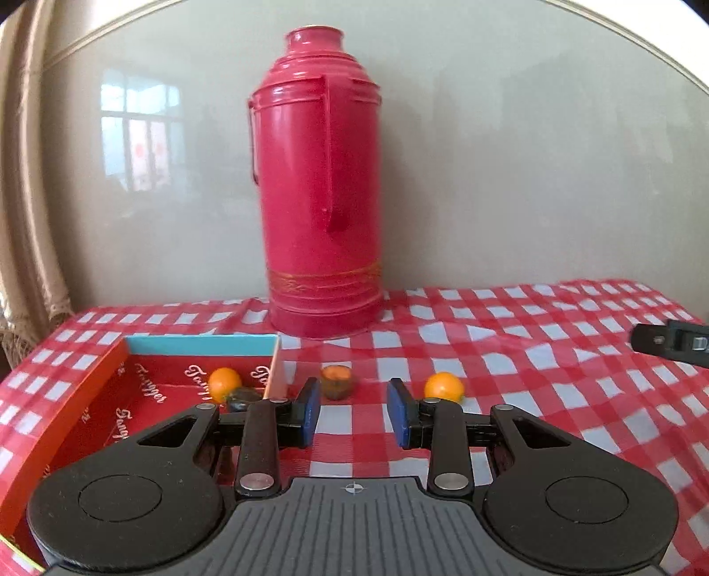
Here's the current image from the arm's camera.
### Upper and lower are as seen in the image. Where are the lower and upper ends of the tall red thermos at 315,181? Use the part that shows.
326,340 and 309,25

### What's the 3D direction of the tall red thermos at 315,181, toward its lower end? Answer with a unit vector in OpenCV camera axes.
(0.03, 0.92, 0.40)

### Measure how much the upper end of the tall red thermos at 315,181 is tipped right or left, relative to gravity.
0°

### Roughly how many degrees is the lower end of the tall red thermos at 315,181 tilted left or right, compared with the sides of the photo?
Right by 3°

